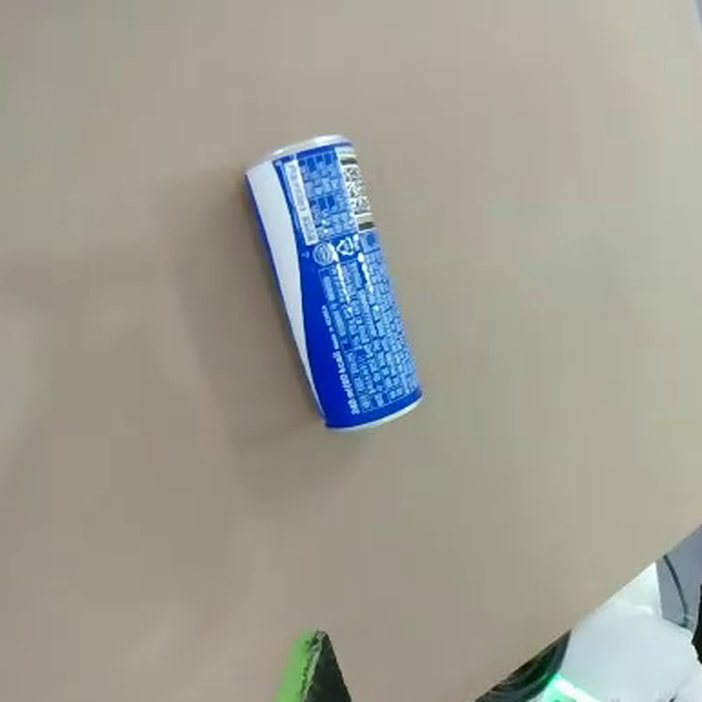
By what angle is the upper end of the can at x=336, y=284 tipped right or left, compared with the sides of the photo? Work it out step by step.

Ends: upper x=299, y=142; lower x=376, y=425
Result: 15° left

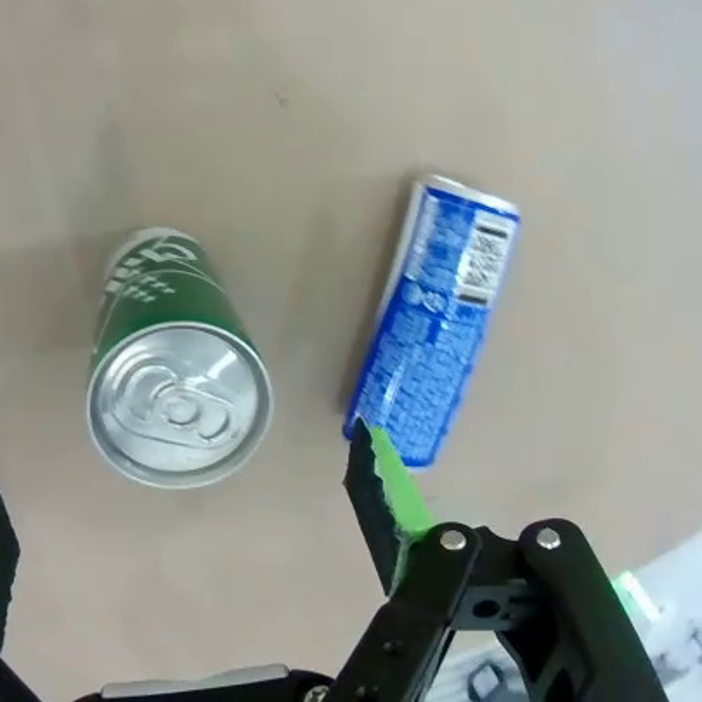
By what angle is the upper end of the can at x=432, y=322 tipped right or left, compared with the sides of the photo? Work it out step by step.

Ends: upper x=469, y=183; lower x=385, y=458
Result: 17° right

